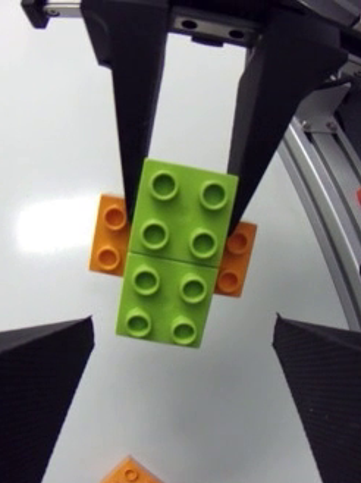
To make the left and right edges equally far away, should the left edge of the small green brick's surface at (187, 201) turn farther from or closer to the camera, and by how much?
turn it 2 degrees farther from the camera

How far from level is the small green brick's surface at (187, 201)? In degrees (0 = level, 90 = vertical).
35 degrees

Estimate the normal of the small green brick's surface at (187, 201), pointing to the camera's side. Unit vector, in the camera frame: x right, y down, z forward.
(0.02, 0.12, -0.99)

